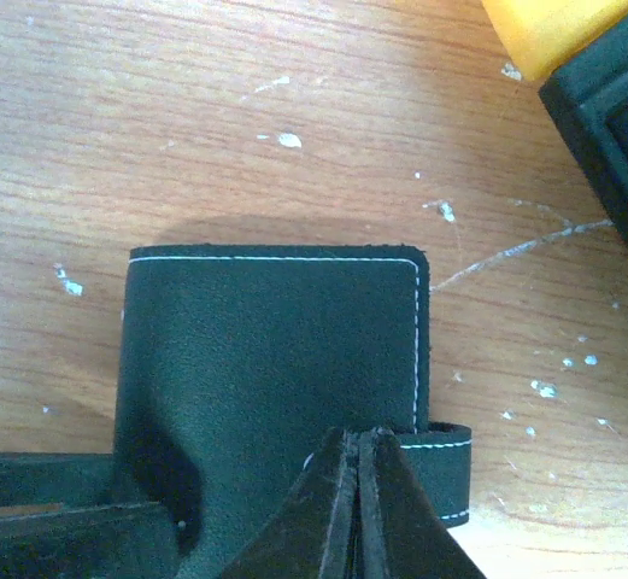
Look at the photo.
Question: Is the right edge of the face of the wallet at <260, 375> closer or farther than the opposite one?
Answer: Closer

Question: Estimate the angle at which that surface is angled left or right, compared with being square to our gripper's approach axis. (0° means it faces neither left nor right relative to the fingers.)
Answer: 2° right

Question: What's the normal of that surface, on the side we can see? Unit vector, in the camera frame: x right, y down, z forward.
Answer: (-0.09, -0.08, -0.99)

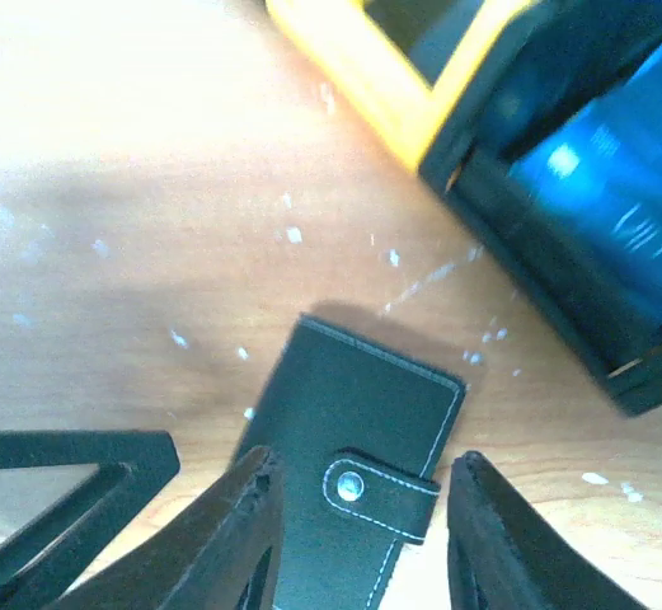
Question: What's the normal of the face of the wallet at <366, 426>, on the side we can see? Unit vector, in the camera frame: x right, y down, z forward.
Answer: (-0.26, -0.26, -0.93)

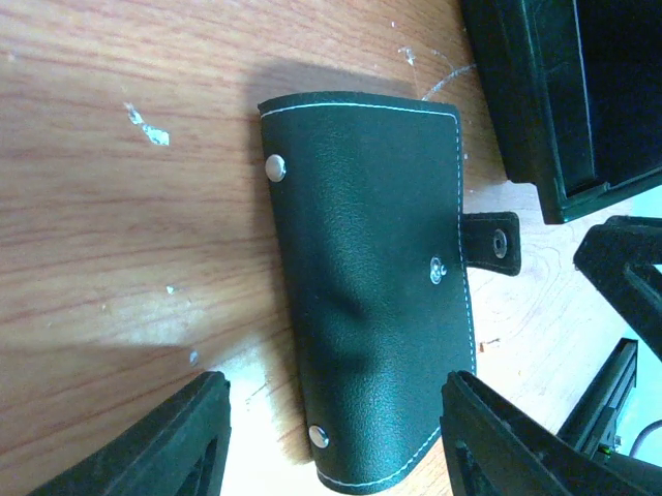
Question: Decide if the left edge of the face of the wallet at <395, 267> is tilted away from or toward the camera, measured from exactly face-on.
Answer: Toward the camera

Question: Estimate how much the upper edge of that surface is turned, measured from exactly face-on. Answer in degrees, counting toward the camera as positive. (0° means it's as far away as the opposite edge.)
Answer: 4

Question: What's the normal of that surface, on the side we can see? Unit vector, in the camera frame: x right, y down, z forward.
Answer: (0.71, 0.01, -0.71)

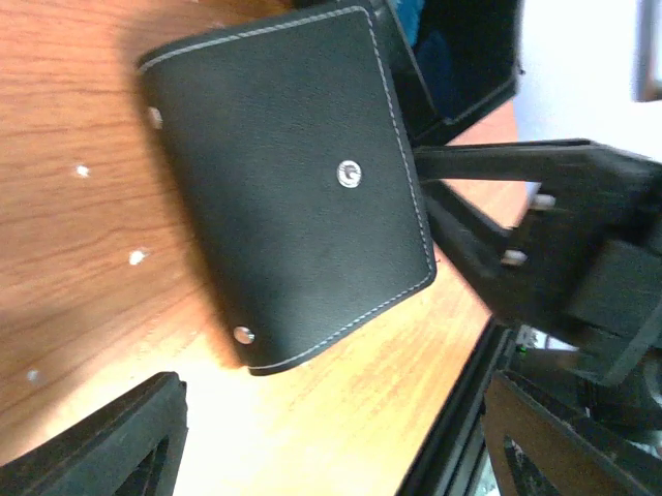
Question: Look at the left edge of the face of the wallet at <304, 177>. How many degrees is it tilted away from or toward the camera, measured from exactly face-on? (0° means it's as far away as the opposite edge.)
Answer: 24° toward the camera

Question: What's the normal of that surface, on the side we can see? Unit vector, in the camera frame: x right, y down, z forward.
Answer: (0.47, 0.11, -0.88)

